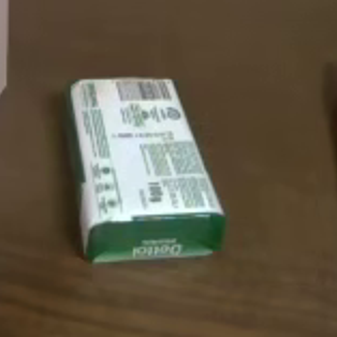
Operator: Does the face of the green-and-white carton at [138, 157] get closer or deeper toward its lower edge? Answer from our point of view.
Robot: closer
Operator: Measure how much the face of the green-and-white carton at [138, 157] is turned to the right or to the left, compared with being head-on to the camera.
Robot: 7 degrees to the right
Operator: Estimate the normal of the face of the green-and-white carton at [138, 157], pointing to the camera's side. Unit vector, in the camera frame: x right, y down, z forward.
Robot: (0.11, -0.69, -0.71)
